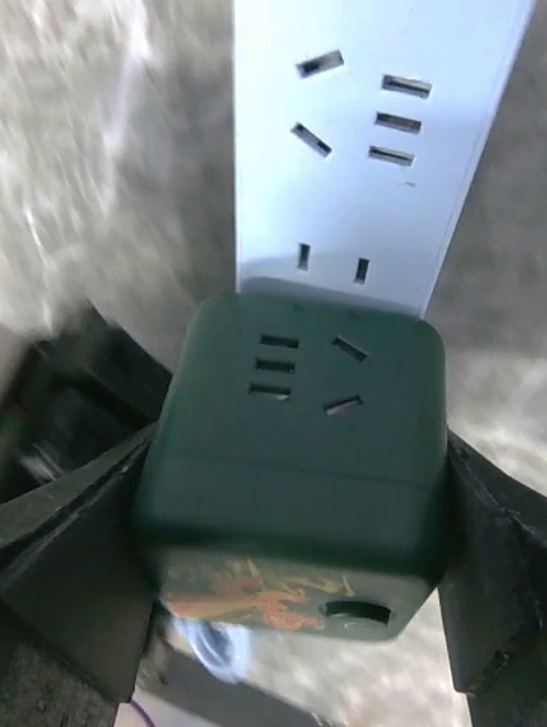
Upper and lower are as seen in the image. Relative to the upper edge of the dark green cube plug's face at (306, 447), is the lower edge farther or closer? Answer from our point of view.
closer

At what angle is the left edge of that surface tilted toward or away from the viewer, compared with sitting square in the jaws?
3° toward the viewer

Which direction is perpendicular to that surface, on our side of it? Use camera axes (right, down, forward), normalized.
[-0.03, -0.40, -0.91]

